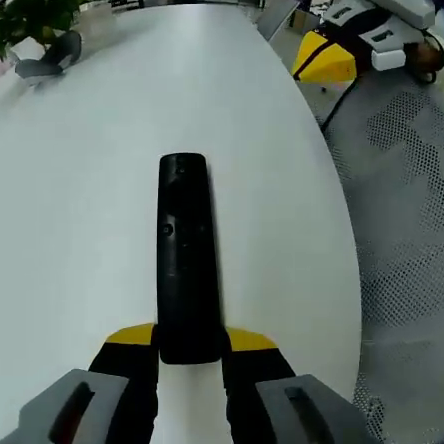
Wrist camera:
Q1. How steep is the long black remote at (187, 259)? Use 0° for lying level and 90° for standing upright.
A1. 2°

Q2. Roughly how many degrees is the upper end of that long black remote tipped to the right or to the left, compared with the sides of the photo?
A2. to the left by 3°

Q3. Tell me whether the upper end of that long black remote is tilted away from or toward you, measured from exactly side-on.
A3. away from me

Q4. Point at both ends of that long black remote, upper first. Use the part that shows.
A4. (183, 153) and (193, 363)

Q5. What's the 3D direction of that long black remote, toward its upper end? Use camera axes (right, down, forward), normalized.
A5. [-0.11, -0.93, 0.36]

